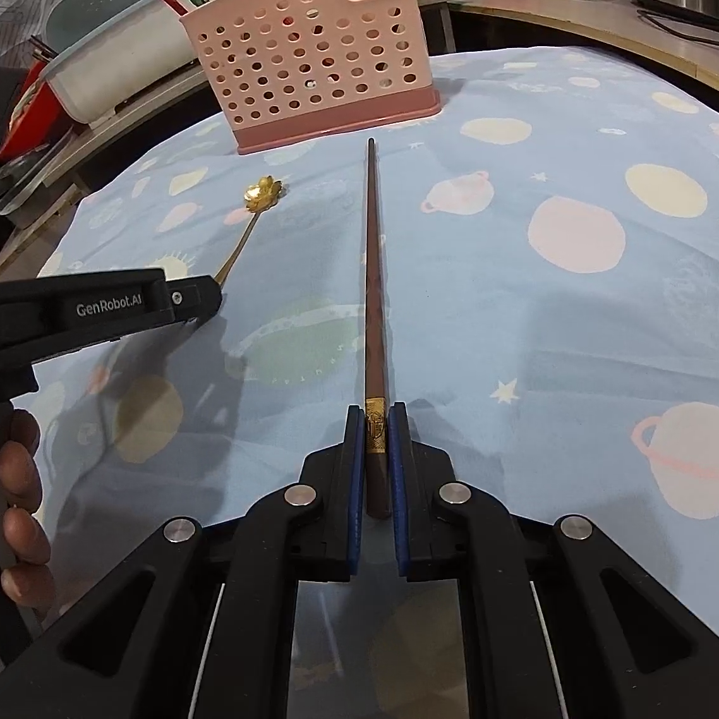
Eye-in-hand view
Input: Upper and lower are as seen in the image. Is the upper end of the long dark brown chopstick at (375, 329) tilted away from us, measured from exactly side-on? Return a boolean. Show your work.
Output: Ends: upper (372, 138); lower (379, 519)
Axis, lower to upper (right, down, forward): (0.01, -0.82, 0.58)
Result: True
